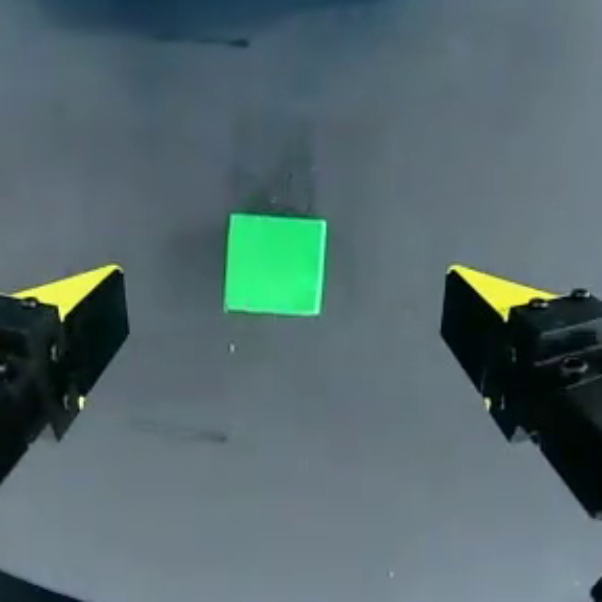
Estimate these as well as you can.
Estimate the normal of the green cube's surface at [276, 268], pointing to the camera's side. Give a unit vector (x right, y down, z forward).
x=0.03, y=0.16, z=-0.99
